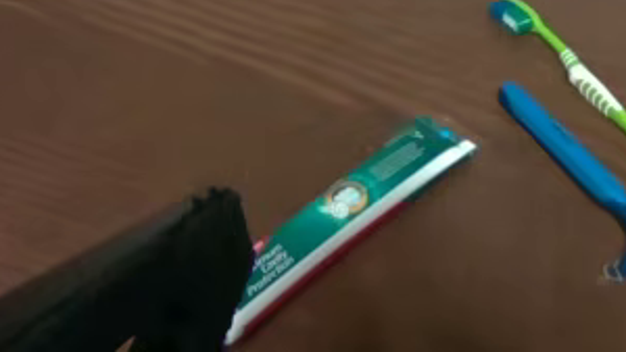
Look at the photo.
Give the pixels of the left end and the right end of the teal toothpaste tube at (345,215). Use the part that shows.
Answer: (213,325) and (456,121)
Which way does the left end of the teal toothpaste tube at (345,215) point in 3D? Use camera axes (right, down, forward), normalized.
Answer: (-0.70, 0.51, -0.51)
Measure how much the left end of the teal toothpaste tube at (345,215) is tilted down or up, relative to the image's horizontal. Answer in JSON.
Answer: {"direction": "down", "degrees": 40}
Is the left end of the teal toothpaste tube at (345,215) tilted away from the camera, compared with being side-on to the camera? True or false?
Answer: false
